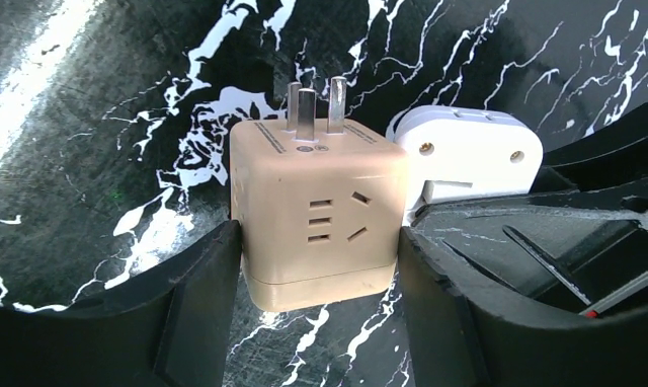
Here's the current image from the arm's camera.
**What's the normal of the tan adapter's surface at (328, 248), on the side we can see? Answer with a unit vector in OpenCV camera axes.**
[0.33, 0.36, -0.87]

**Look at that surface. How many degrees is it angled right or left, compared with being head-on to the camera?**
Right by 23°

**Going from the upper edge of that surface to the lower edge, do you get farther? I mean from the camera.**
Yes

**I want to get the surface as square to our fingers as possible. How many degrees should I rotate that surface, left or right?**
Turn it left by 22°

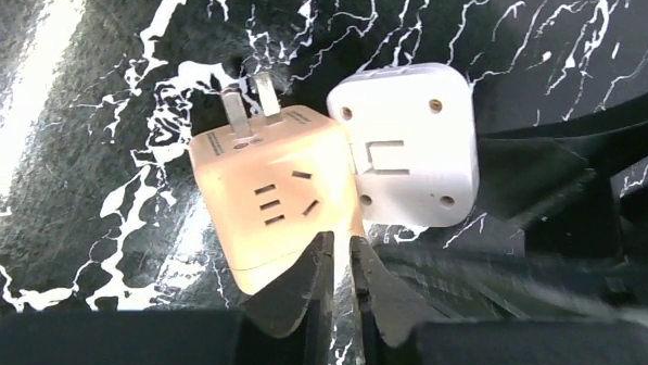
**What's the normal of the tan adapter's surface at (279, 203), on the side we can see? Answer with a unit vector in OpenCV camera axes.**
[0.31, 0.22, -0.93]

